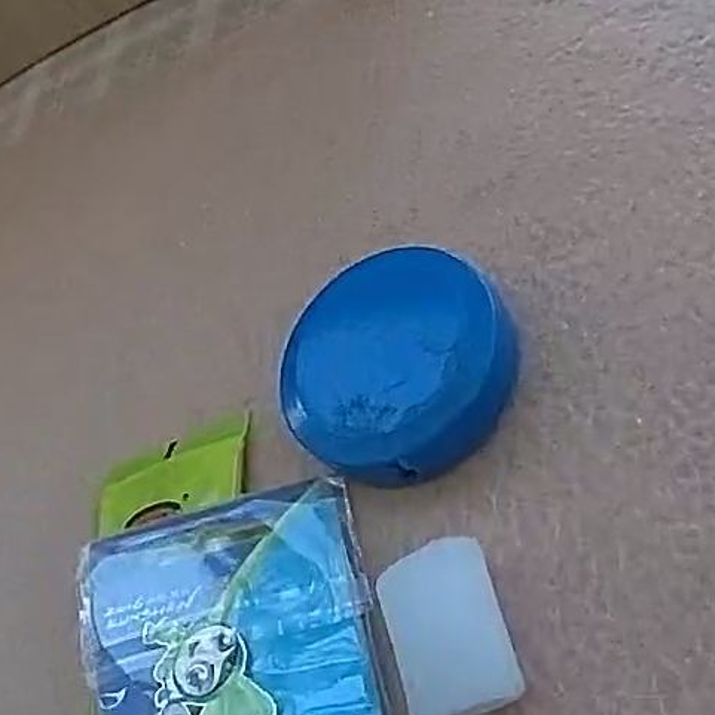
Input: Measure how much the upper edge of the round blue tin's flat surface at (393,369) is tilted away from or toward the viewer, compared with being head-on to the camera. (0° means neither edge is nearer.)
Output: away from the viewer by 28°
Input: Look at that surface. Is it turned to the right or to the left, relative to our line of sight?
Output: to the left
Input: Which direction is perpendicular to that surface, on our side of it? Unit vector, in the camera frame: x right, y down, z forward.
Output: [-0.50, -0.42, -0.75]
